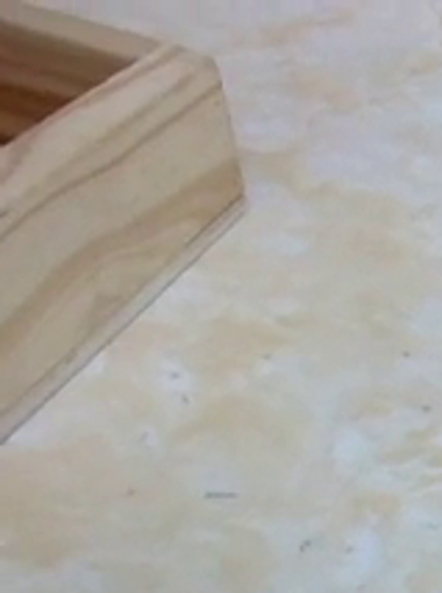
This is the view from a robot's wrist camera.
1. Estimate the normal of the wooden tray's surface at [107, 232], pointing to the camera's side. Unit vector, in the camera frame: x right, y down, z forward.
x=0.88, y=0.15, z=-0.45
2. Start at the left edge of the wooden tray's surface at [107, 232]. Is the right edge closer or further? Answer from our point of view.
further
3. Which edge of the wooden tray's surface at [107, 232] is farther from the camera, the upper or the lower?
the lower edge
